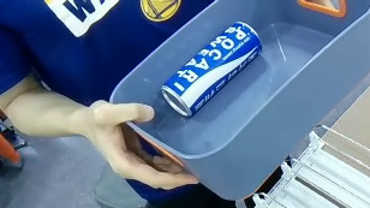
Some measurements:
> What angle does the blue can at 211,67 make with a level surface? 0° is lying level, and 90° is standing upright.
1°
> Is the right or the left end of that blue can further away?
the right end
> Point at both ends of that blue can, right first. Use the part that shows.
254,30 and 170,105
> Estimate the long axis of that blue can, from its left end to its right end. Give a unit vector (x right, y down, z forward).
x=0.69, y=-0.68, z=0.24
